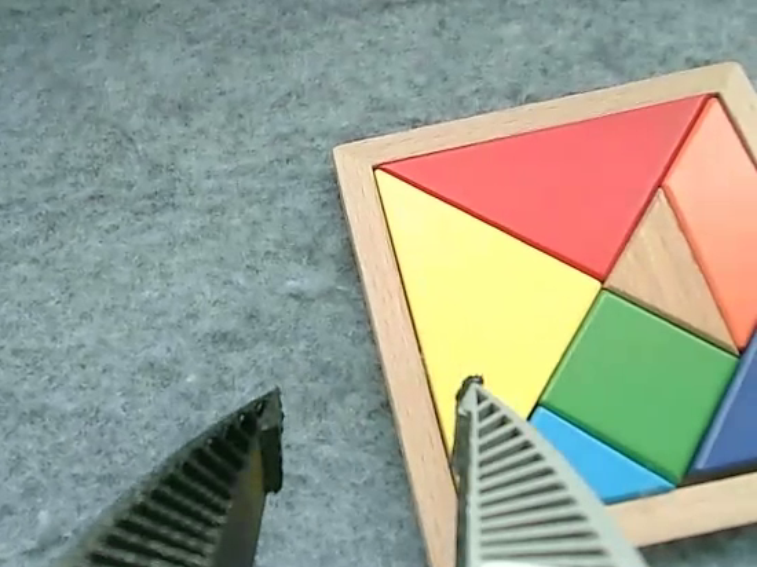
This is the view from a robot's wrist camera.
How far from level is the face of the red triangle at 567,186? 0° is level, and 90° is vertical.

1 degree

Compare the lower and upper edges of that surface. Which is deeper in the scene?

upper

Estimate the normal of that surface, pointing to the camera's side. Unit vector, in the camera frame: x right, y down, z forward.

(-0.03, -0.42, -0.91)

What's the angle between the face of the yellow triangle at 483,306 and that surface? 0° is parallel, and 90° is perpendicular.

1 degree

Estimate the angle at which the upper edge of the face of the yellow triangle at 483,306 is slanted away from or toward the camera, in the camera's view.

22 degrees away

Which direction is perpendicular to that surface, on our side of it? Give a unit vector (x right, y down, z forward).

(-0.04, -0.41, -0.91)

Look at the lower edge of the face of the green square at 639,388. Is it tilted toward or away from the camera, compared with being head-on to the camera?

toward

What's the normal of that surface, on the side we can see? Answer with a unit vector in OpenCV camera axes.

(-0.02, -0.40, -0.92)

